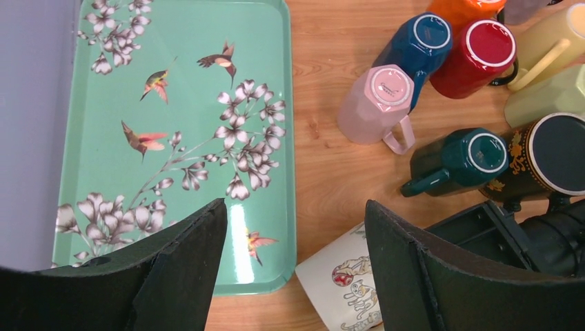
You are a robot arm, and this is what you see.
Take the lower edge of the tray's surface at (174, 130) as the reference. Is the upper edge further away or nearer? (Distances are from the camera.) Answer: Further away.
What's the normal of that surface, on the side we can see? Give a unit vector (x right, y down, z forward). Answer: x=0.06, y=-0.18, z=-0.98
